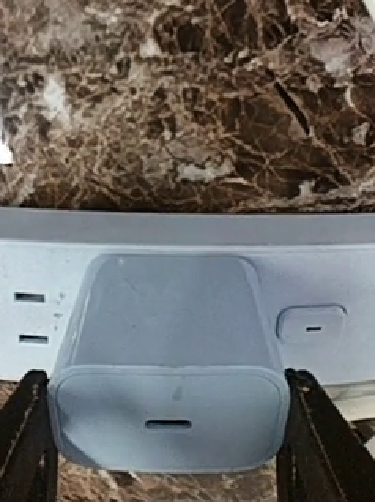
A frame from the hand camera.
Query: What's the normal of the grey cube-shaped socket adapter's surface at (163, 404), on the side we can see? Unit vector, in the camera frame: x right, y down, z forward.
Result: x=0.02, y=0.42, z=-0.91
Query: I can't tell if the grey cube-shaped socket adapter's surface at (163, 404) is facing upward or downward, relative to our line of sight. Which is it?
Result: down
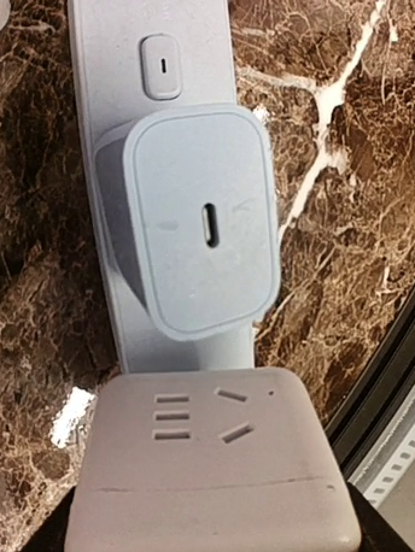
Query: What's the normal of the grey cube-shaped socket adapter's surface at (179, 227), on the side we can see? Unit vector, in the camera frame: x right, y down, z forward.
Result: x=0.30, y=0.26, z=-0.92
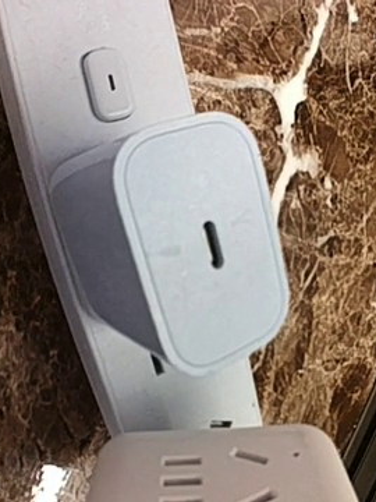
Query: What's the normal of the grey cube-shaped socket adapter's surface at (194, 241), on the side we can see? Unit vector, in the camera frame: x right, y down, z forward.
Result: x=0.46, y=0.05, z=-0.89
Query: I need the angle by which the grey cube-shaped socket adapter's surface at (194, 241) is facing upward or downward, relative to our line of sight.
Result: 3° down
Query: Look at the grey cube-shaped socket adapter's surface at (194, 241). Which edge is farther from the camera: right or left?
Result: right
